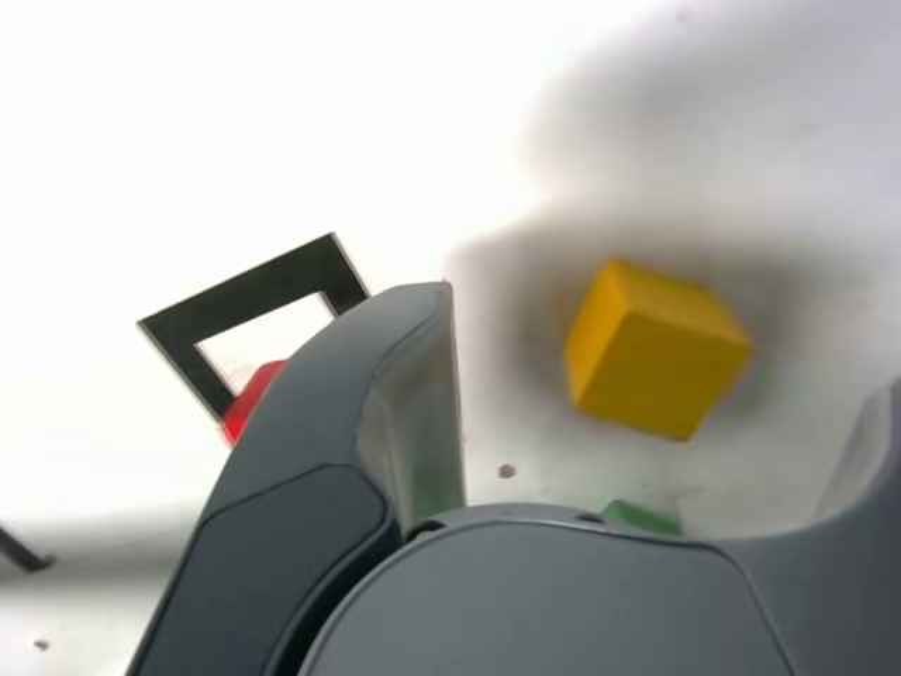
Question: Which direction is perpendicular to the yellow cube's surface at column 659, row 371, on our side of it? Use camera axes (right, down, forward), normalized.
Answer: [-0.11, 0.48, -0.87]

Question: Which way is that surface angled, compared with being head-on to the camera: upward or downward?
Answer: down

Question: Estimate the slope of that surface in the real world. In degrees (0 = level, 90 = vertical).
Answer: 2°

